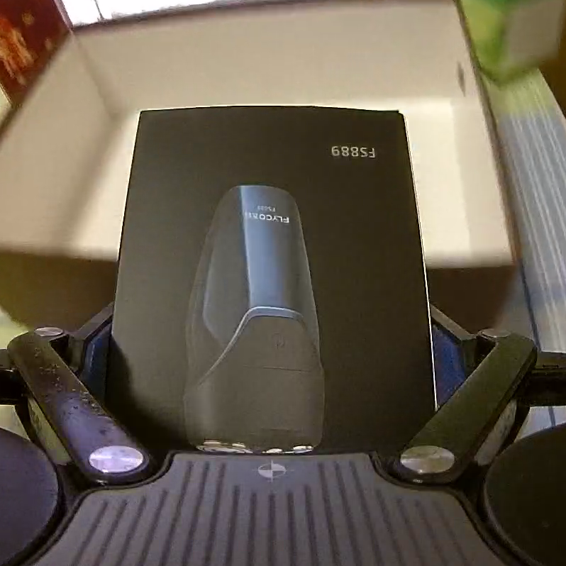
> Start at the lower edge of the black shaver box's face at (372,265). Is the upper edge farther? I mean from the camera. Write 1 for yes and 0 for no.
1
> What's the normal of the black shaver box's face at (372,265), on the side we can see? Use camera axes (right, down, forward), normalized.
[-0.01, -0.28, -0.96]
